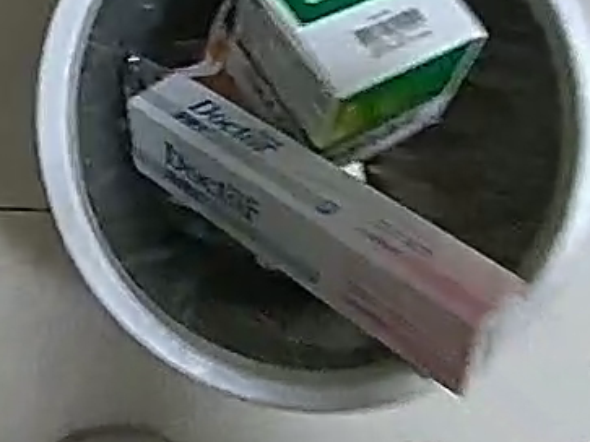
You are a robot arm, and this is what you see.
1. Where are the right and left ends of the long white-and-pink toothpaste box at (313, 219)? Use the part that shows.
(491, 347) and (133, 92)
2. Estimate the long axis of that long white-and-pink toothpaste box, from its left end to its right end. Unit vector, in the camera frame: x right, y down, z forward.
[0.71, 0.51, -0.49]
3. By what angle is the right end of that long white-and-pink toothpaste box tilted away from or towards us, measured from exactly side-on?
towards by 30 degrees
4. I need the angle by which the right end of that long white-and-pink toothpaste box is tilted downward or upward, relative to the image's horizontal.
down by 35 degrees
